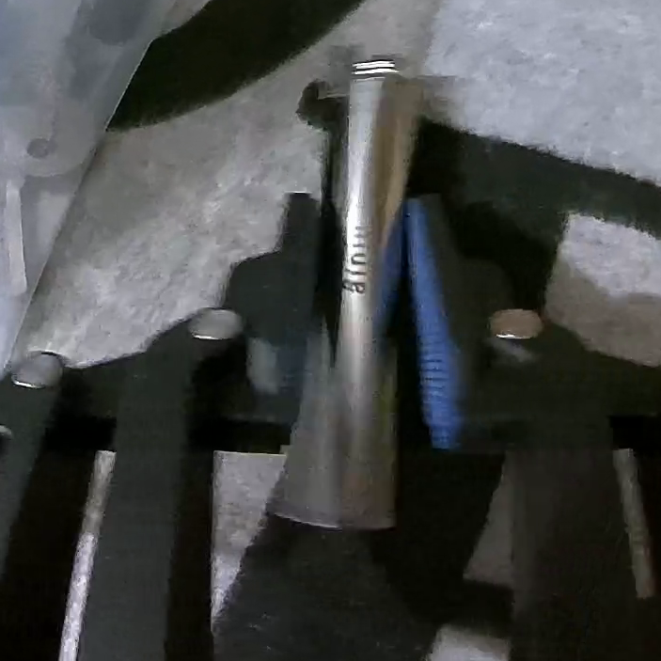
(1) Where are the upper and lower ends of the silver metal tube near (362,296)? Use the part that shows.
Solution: (383,59) and (338,528)
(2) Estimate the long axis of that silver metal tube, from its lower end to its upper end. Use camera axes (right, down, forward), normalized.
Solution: [0.11, -0.98, 0.17]
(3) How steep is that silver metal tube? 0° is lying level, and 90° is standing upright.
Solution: 0 degrees.
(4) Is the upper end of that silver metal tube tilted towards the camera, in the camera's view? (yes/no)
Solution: No.
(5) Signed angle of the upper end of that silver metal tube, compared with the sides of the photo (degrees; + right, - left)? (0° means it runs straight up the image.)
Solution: 6
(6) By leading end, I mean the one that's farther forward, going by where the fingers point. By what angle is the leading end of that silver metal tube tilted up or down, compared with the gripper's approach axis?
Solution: Up by 40 degrees.
